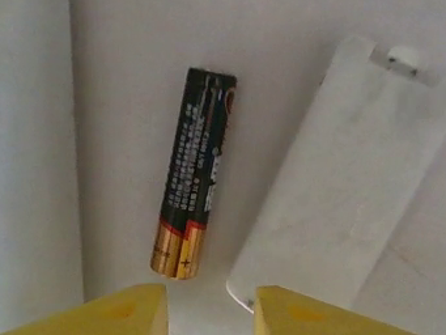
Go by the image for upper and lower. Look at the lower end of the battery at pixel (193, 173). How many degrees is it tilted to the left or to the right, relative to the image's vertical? left by 11 deg
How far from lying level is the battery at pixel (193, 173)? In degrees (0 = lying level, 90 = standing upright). 0 deg
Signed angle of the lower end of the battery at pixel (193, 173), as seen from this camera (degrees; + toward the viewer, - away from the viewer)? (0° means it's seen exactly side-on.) -14
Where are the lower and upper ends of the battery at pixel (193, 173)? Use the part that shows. (173, 278) and (212, 71)
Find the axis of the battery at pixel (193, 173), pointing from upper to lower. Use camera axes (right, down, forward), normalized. x=-0.19, y=0.96, z=0.20
